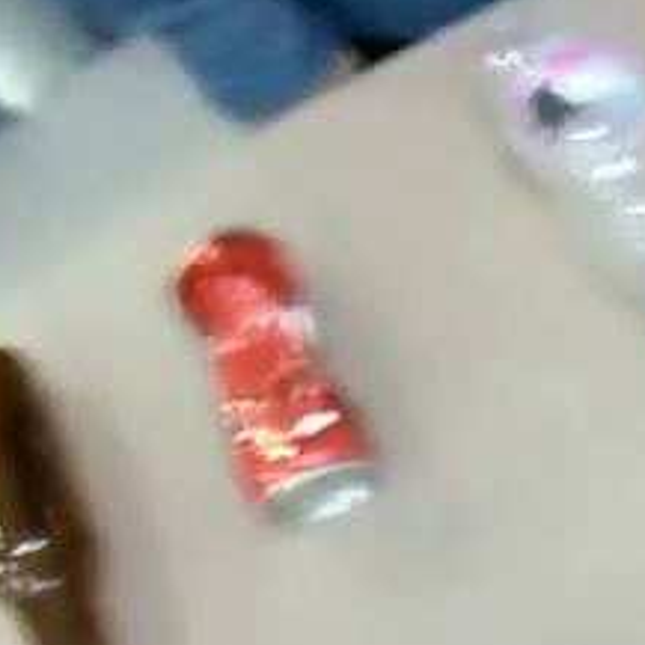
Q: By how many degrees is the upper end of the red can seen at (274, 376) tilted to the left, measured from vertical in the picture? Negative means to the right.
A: 21
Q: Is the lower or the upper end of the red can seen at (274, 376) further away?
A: upper
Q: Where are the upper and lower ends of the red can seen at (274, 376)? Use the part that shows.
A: (221, 233) and (329, 519)
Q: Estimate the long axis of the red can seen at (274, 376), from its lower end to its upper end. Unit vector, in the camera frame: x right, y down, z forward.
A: [-0.33, -0.82, 0.46]
